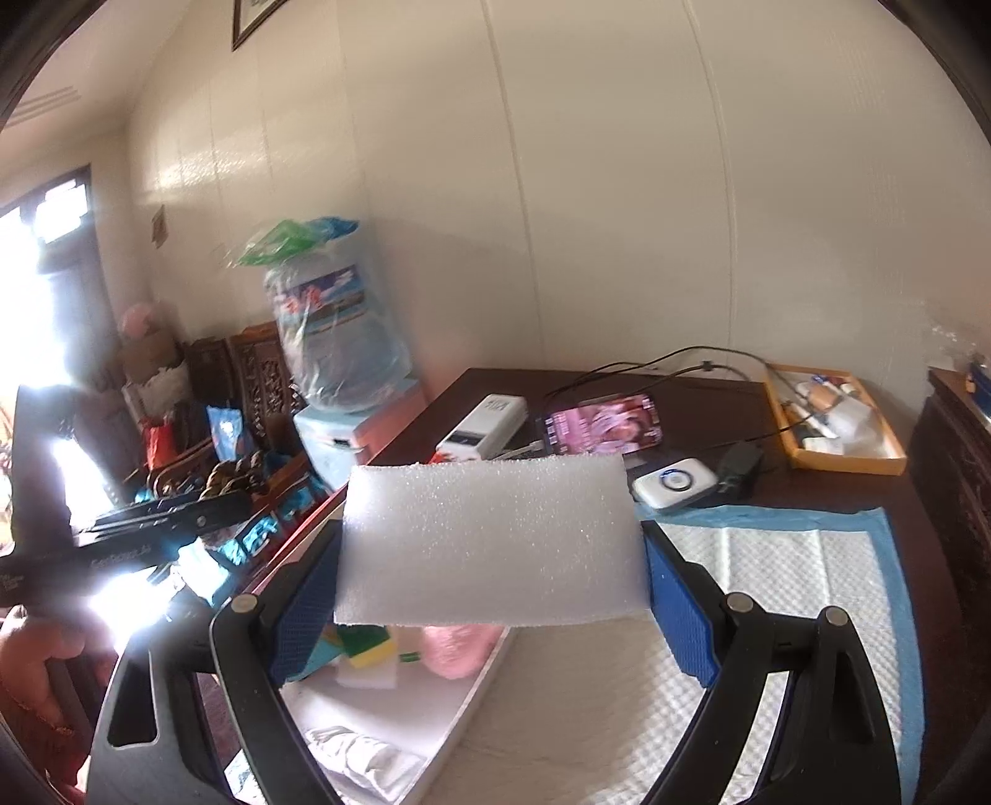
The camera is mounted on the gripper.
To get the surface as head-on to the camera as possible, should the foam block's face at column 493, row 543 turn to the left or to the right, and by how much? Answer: Turn it 2° right.
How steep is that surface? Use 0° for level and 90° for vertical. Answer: 24°.
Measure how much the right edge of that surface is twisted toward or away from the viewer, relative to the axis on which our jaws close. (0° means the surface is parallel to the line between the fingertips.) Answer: 3° toward.
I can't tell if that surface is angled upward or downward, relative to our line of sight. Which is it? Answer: Up.
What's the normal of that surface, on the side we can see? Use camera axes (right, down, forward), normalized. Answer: [-0.03, -0.60, -0.80]
